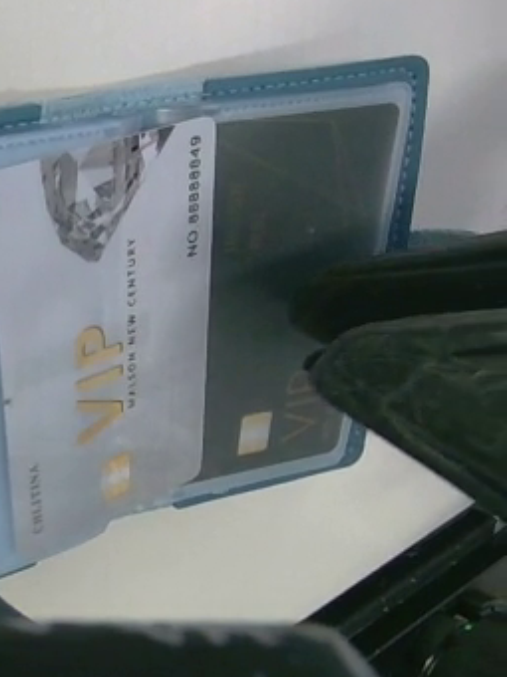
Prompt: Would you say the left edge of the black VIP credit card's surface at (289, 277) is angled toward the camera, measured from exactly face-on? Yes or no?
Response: yes

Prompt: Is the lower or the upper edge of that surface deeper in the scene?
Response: the lower edge

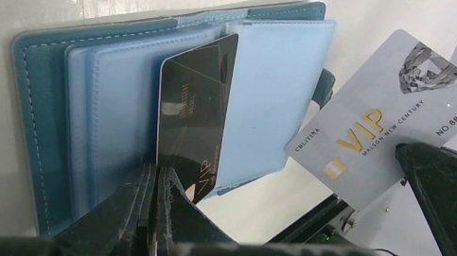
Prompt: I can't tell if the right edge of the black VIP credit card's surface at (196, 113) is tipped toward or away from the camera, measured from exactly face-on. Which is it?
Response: away from the camera

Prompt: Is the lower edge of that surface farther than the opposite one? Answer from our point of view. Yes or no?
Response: yes

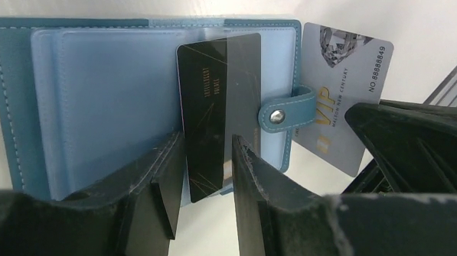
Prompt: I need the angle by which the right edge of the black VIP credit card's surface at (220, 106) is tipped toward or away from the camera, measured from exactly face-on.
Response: 37° away from the camera

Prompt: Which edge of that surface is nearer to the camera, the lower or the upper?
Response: the upper edge

